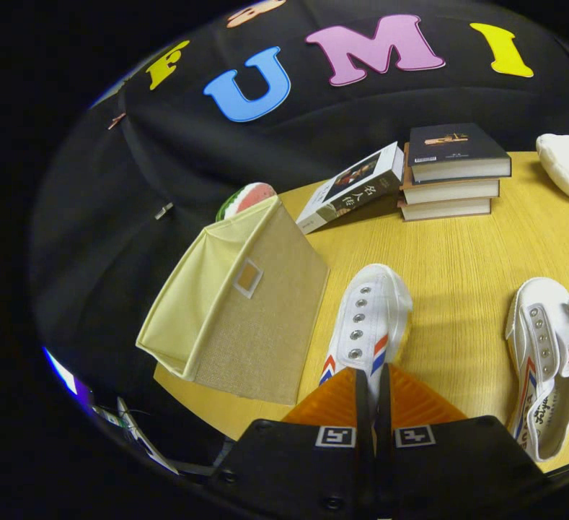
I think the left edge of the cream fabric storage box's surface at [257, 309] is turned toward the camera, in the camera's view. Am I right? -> Yes.
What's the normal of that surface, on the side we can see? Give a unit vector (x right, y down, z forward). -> [0.77, -0.13, -0.62]
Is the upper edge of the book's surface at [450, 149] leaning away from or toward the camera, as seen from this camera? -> Away.
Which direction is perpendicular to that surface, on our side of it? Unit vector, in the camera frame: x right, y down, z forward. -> [-0.54, -0.64, -0.55]
